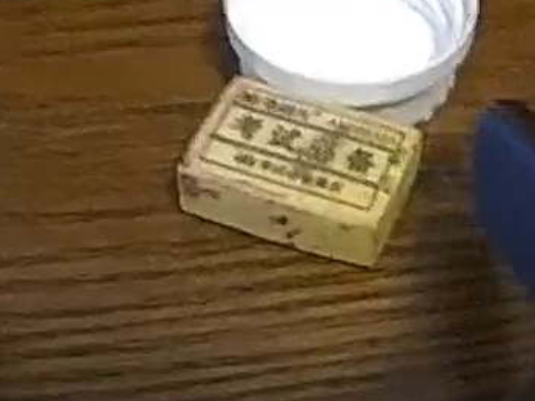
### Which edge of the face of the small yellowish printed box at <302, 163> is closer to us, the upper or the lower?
the lower edge

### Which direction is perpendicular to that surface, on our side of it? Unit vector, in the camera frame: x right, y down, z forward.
x=0.01, y=-0.58, z=-0.81

